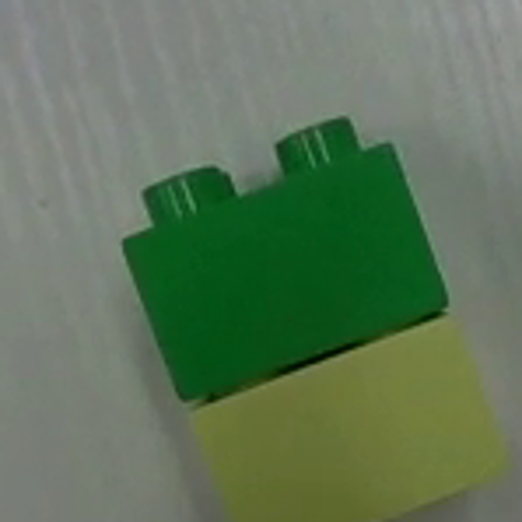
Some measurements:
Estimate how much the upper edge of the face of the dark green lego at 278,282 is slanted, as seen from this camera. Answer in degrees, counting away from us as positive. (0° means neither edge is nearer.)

-2

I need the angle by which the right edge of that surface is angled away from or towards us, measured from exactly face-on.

Towards us by 2 degrees.

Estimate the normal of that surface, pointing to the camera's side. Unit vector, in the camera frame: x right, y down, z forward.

(-0.05, 0.01, -1.00)

